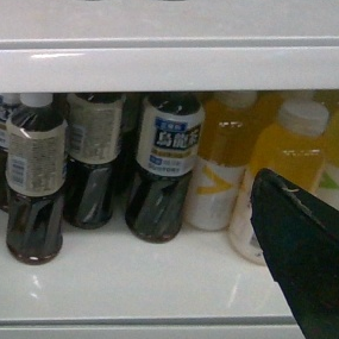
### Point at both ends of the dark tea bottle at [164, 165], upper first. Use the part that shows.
[178, 91] and [150, 241]

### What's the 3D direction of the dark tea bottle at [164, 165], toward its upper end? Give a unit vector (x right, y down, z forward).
[0.17, -0.79, -0.59]

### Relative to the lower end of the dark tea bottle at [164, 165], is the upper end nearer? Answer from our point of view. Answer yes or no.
Yes.

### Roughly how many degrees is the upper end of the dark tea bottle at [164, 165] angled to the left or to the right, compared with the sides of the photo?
11° right.

